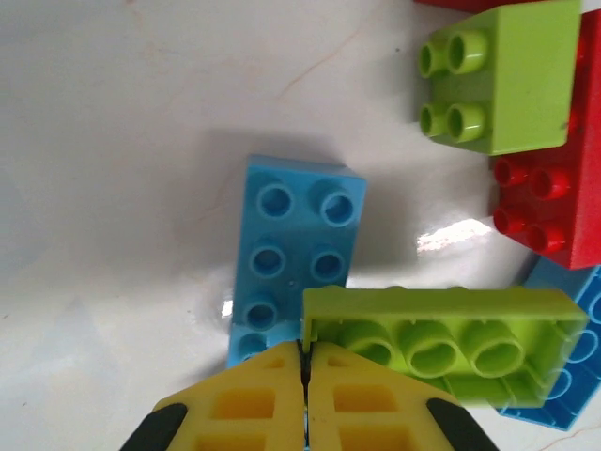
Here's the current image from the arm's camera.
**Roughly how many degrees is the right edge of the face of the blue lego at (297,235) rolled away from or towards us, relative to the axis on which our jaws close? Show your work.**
Normal (right, down, forward): (0.12, 0.25, -0.96)
Line between the fingertips: (1.00, -0.02, -0.02)
Result: Away by 8°.

